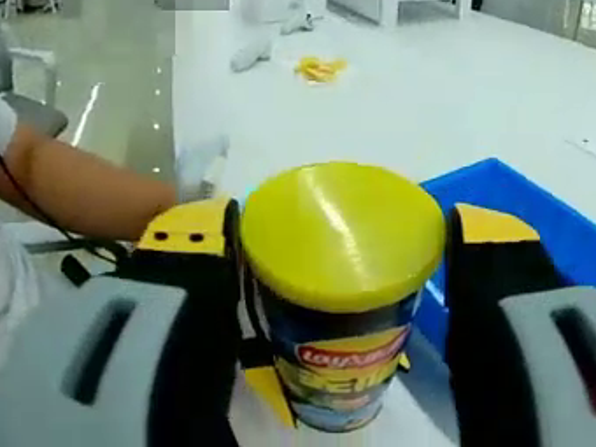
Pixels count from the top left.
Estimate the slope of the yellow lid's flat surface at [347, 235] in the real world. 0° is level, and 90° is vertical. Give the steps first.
Normal (right, down, forward): [0.00, -0.65, -0.76]
Up: [-0.04, -0.71, -0.71]
Result: 5°
